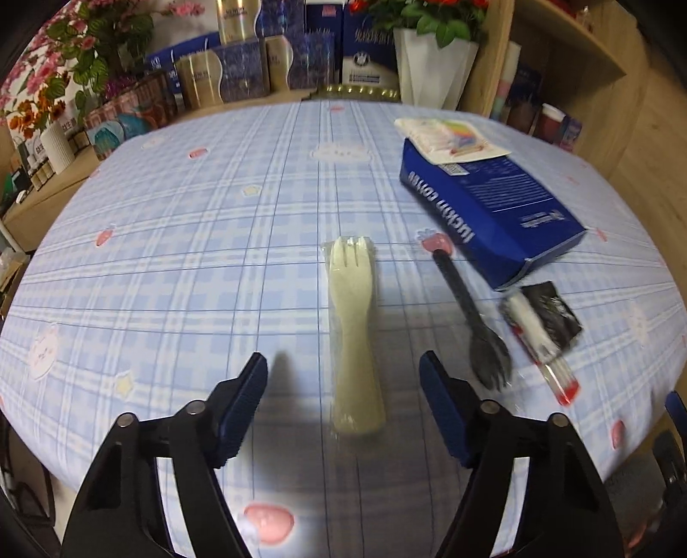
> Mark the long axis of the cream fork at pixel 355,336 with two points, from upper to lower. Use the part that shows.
348,236 and 360,434
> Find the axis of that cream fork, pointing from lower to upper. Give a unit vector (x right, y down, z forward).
(-0.04, -0.87, 0.48)
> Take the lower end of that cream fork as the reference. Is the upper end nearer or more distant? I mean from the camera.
more distant
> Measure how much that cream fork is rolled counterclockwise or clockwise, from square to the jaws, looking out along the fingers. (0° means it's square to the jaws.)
CCW by 3°
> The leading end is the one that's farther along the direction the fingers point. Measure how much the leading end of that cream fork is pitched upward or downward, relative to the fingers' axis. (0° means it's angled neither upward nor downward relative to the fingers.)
up by 47°
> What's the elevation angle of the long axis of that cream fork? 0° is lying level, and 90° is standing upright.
7°
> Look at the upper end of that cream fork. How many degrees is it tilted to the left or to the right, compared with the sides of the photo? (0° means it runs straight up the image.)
left by 3°
